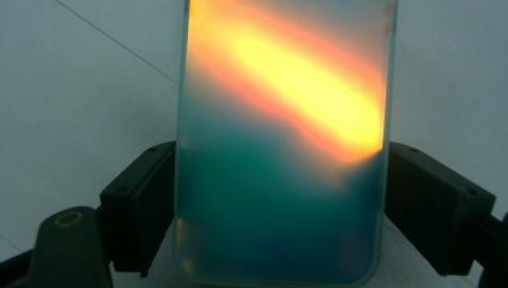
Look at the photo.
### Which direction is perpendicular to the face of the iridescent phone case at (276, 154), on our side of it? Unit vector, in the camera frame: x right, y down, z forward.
(-0.02, -0.03, -1.00)

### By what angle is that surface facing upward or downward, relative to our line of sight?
0 degrees

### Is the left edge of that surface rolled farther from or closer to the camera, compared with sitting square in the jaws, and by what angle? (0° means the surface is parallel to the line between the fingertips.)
farther by 1 degree

